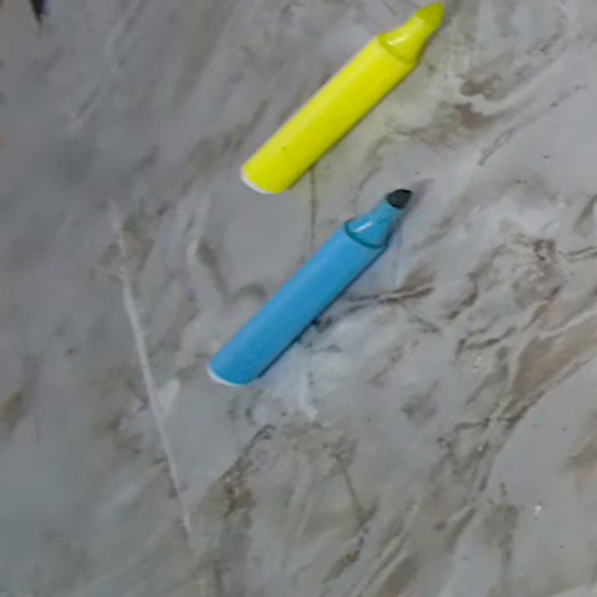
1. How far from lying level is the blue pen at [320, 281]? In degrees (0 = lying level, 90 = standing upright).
1 degree
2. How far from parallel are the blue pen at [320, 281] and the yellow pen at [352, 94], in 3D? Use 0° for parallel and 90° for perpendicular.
5 degrees
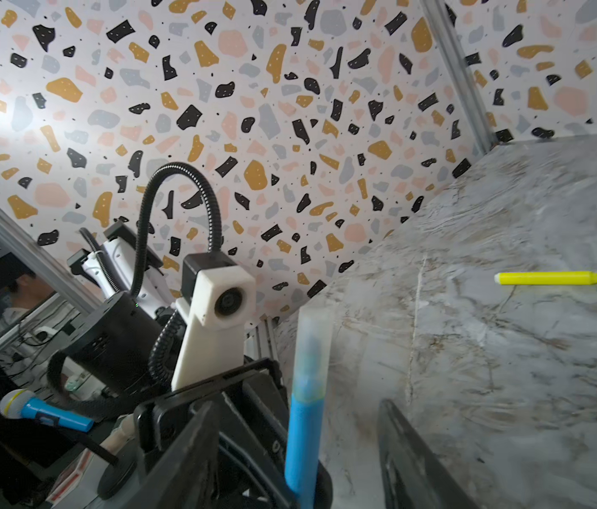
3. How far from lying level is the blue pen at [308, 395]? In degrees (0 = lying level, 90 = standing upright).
47 degrees
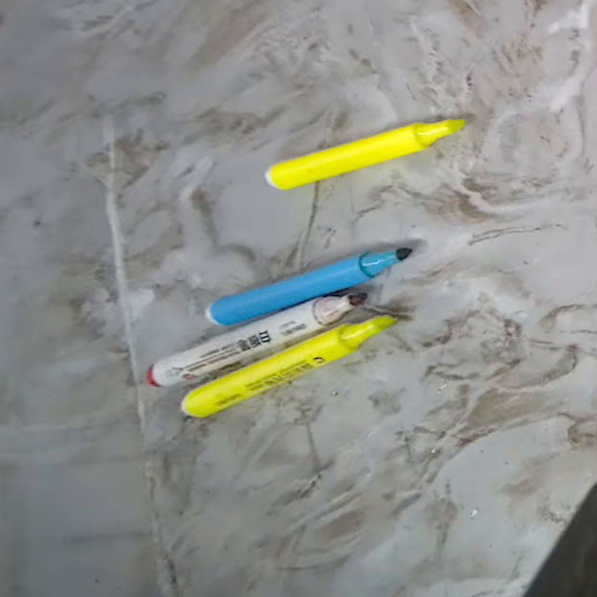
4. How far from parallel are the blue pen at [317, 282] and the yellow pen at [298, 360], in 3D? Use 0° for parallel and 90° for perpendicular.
5 degrees
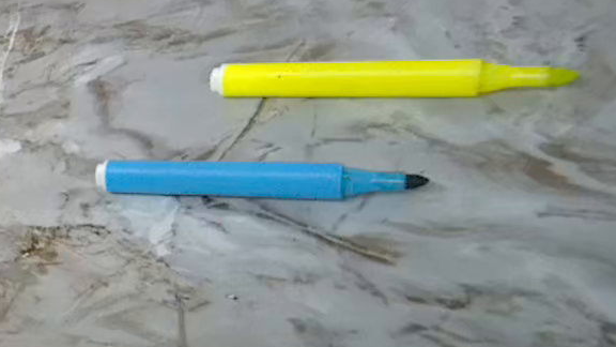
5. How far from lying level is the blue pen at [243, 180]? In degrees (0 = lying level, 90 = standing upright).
1 degree
